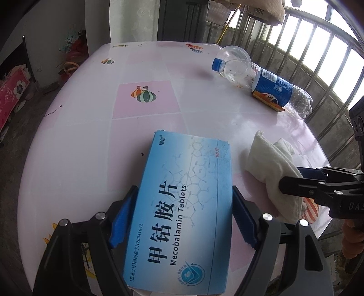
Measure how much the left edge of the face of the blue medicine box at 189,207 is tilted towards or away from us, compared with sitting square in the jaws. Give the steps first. Normal (right, down, forward): [0.08, -0.58, -0.81]
Line between the fingertips: [1.00, 0.01, 0.01]
Result: towards by 4°
